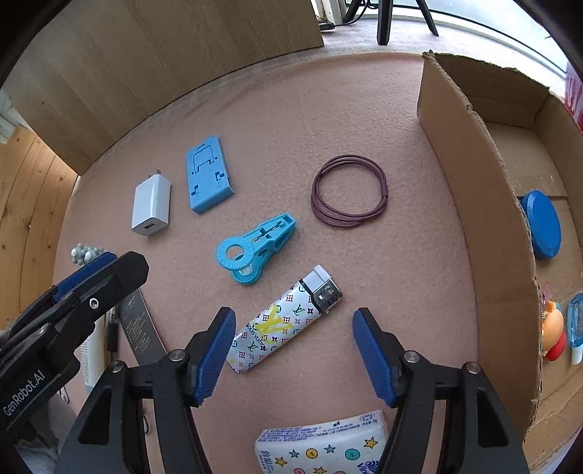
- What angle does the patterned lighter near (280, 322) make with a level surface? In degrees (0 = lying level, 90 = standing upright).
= 1°
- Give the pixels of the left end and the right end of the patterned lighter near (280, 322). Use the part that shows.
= (227, 364) and (331, 277)
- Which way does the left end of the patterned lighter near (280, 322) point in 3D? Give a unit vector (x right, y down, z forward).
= (-0.74, 0.67, -0.02)
